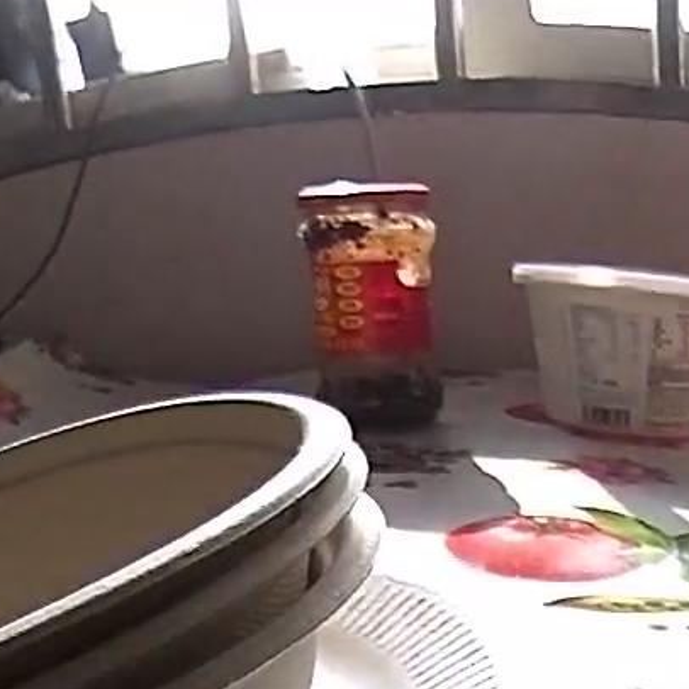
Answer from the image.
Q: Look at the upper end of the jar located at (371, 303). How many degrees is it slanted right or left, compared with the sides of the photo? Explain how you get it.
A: Ends: upper (360, 180); lower (380, 428)
Result: 5° left
